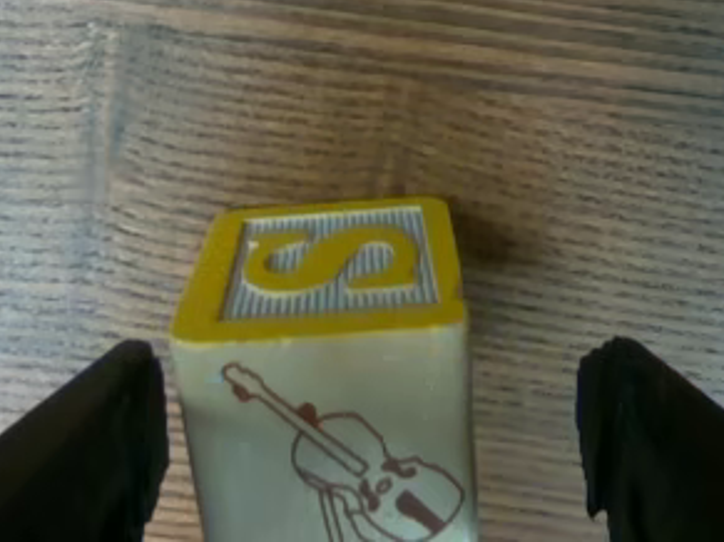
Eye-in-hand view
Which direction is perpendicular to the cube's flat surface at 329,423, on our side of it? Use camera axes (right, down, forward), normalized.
x=0.00, y=0.40, z=-0.91
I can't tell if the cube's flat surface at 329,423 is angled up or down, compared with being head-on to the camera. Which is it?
down
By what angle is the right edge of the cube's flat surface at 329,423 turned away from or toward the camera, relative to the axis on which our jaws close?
away by 1 degree
